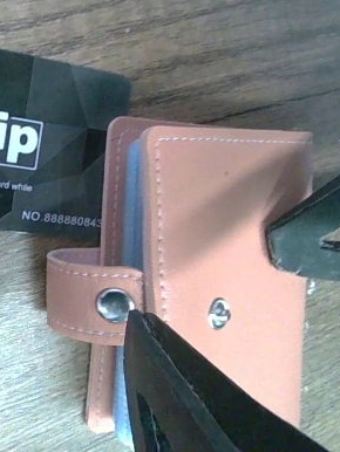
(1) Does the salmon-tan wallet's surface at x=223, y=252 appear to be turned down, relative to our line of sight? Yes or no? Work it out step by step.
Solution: Normal (right, down, forward): [0.65, 0.12, -0.75]
Result: Yes
